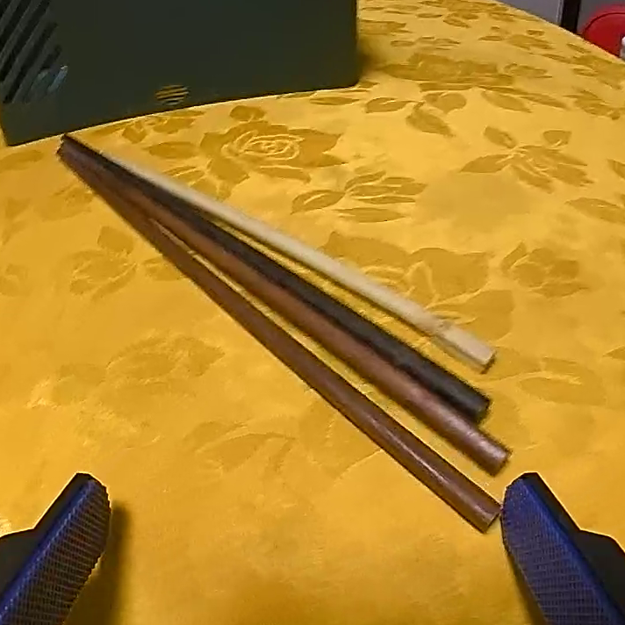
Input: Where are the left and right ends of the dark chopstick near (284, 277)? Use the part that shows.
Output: (80, 146) and (486, 413)
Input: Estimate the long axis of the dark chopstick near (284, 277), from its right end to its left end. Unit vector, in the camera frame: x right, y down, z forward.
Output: (-0.71, -0.48, 0.52)
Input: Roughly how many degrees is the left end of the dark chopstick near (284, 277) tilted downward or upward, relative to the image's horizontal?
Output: 33° up
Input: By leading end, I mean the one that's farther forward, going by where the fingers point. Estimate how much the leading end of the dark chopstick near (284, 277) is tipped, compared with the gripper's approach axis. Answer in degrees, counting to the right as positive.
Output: -48
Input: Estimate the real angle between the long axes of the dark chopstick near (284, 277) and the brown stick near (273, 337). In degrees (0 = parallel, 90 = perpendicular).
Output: 3°
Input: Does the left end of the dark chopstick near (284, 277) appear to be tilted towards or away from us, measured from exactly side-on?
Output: away
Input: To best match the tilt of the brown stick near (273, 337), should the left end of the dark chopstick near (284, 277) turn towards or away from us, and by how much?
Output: turn it 1° away from us
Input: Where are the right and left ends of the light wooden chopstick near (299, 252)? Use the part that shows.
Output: (493, 359) and (102, 152)
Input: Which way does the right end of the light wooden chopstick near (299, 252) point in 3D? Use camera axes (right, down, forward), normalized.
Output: (0.76, 0.45, -0.47)
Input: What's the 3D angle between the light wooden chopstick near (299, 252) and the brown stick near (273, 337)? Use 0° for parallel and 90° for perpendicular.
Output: 7°
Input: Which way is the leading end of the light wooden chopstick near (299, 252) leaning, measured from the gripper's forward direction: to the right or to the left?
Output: left
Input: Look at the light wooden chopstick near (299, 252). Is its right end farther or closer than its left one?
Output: closer
